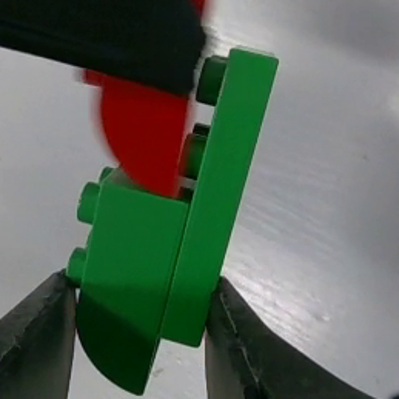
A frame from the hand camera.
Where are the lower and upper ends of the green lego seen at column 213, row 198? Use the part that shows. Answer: column 180, row 343 and column 248, row 51
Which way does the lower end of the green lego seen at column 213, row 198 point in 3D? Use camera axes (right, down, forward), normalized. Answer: x=-0.21, y=0.93, z=0.32
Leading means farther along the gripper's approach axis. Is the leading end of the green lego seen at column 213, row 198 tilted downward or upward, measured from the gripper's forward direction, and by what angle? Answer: 61° upward
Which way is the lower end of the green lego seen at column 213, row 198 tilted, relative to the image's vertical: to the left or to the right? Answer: To the left
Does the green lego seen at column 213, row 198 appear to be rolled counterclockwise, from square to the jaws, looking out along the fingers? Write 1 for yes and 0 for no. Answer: 0
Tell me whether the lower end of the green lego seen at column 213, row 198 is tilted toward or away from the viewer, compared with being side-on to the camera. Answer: Away from the viewer
